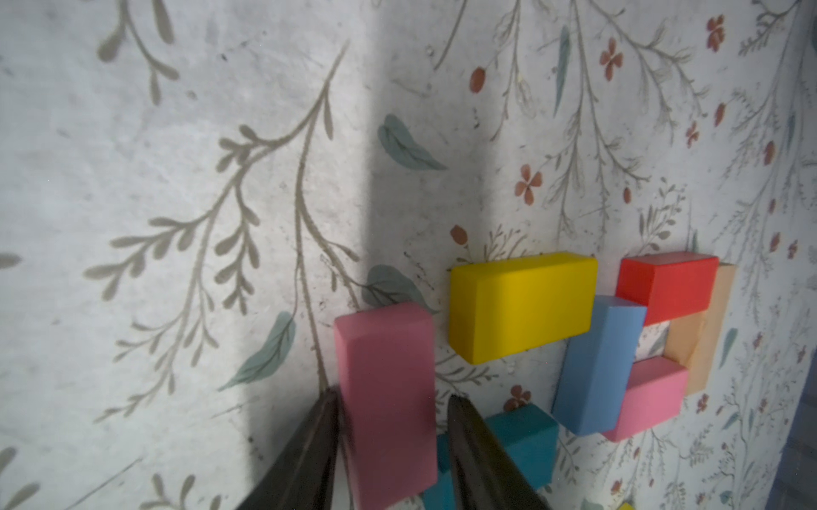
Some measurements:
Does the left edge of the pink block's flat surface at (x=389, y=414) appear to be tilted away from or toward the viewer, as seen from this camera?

Toward.

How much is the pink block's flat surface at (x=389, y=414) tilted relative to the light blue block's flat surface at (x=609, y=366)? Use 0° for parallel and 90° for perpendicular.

3 deg.

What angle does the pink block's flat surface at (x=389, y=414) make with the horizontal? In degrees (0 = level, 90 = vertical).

3 deg.

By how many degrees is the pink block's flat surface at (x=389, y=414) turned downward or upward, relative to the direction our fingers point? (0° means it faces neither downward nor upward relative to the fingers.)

Up by 18 deg.

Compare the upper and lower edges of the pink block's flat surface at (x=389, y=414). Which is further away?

Lower.

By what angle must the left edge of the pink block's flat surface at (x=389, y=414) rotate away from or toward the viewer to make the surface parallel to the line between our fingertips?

Turn it away from the viewer by 22 deg.

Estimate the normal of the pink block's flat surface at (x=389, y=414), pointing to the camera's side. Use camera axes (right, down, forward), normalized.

x=0.41, y=0.16, z=-0.90

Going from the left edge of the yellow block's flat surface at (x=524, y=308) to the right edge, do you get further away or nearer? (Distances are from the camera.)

Further away.

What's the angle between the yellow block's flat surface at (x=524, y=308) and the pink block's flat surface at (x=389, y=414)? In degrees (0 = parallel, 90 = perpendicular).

3 deg.

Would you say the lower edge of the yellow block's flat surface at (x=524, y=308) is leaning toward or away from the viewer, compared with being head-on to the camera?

Away.

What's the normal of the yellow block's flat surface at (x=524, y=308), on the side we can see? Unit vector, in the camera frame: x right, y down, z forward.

x=0.42, y=0.20, z=-0.88

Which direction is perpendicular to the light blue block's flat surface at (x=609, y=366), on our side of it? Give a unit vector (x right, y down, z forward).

x=0.39, y=0.20, z=-0.90

